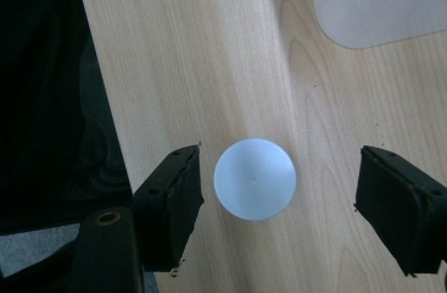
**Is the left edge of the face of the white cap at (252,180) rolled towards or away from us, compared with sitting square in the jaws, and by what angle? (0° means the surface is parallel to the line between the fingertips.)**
towards us by 1 degree

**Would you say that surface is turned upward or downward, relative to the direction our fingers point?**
upward

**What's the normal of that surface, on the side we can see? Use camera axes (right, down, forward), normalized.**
[-0.09, 0.04, -0.99]

